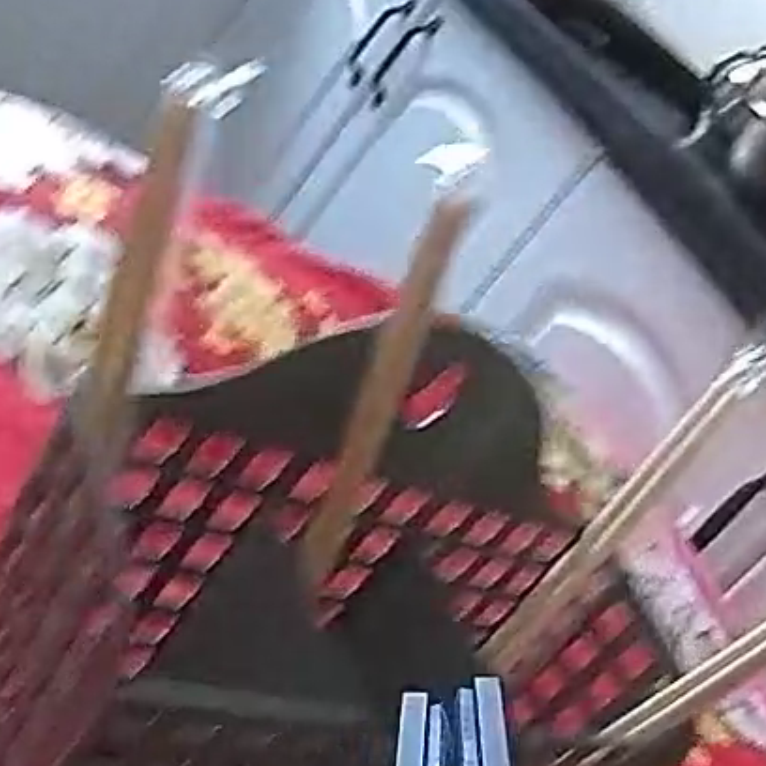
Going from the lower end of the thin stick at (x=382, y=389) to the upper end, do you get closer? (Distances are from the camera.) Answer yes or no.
yes

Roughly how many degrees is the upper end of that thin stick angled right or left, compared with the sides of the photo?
21° right

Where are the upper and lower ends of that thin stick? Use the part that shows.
(x=459, y=187) and (x=306, y=592)

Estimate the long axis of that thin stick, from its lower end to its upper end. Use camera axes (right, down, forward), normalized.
(0.35, -0.92, -0.18)

